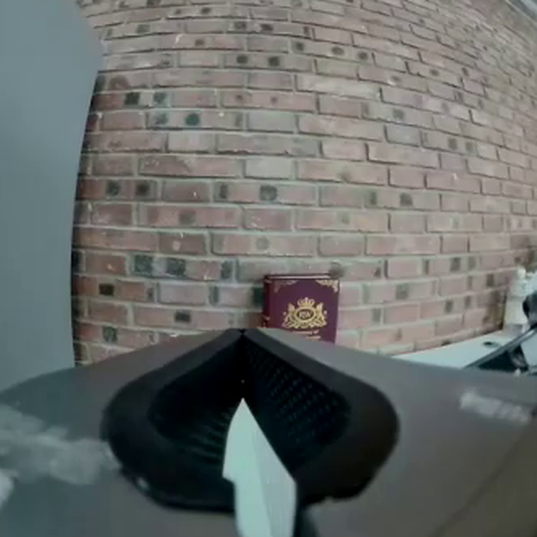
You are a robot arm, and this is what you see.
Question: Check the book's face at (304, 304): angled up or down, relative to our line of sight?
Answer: down

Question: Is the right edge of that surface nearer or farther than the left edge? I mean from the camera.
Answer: farther

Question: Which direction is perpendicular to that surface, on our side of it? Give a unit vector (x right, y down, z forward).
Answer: (0.18, 0.14, -0.97)

